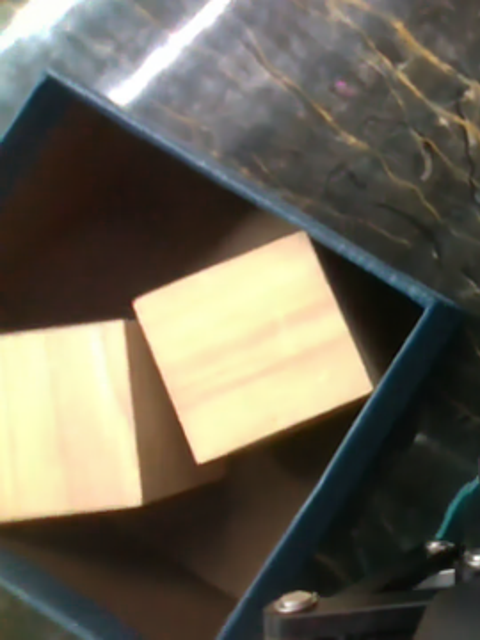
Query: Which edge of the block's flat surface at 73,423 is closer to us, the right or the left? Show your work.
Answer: Normal (right, down, forward): (-0.36, -0.06, -0.93)
Result: right
